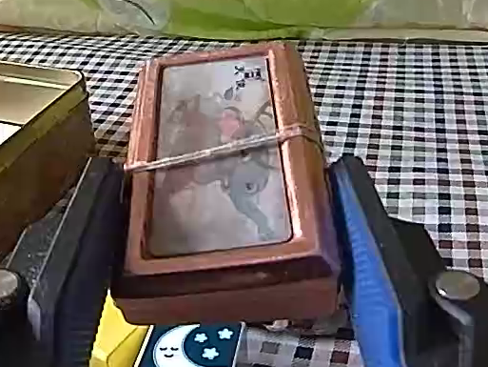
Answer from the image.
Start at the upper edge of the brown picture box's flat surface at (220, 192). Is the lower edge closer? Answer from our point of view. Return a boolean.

True

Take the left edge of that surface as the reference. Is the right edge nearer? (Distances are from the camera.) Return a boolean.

True

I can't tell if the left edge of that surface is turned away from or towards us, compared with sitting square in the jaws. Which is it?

Away from us.

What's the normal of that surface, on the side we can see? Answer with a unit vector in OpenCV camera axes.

[-0.15, -0.66, -0.74]

